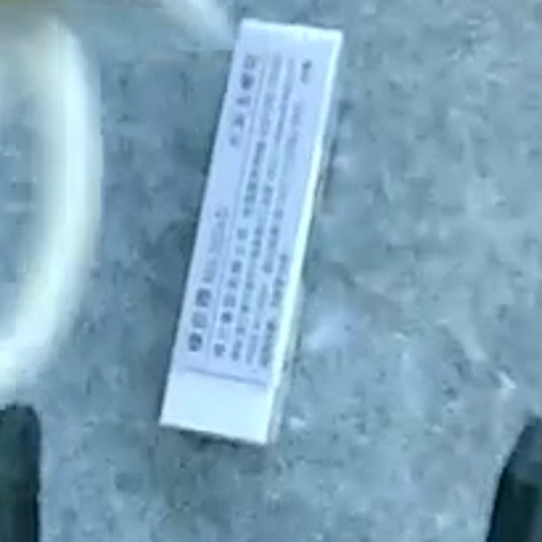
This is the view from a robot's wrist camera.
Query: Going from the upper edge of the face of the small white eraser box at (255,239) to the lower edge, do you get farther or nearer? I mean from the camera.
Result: Nearer
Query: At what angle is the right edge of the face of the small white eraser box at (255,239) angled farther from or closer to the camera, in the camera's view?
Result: Closer to the camera by 6°
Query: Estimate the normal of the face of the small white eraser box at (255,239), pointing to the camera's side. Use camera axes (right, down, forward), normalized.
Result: [-0.09, -0.16, -0.98]
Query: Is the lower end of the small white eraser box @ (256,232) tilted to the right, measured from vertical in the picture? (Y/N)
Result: N
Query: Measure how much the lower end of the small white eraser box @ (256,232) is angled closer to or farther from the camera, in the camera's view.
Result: Closer to the camera by 10°
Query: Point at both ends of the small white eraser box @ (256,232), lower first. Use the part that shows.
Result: (224,440) and (289,23)
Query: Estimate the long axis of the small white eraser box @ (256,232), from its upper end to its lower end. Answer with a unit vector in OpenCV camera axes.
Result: [-0.15, 0.98, -0.14]
